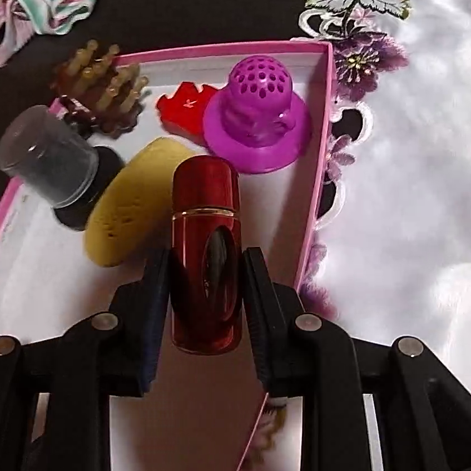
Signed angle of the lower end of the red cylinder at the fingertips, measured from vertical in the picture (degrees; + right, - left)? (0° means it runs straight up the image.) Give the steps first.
Ends: lower (208, 354); upper (204, 155)
Result: 1
